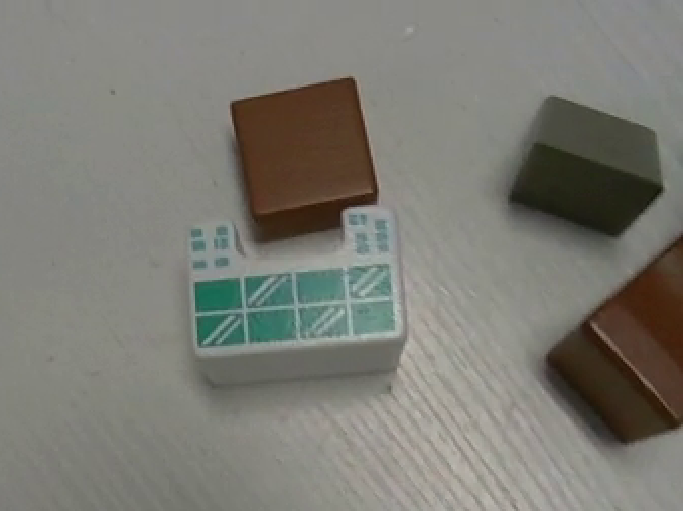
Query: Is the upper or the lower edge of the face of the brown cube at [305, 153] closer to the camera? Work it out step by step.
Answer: Normal (right, down, forward): (-0.03, -0.33, -0.94)
Result: The lower edge.
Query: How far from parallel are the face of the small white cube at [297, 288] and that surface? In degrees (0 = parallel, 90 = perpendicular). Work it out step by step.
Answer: Normal (right, down, forward): (0.00, -0.33, -0.94)
Other normal: (-0.03, -0.33, -0.94)
Result: 2°.
